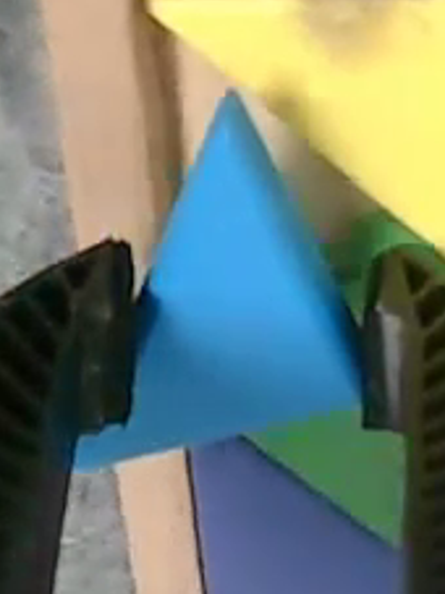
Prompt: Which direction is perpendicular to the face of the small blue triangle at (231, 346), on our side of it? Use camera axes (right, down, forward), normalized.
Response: [-0.22, 0.44, -0.87]

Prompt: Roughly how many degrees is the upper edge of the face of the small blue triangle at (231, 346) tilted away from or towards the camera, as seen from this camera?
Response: Towards by 29°

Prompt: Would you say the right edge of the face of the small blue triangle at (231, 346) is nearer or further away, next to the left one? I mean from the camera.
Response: Nearer

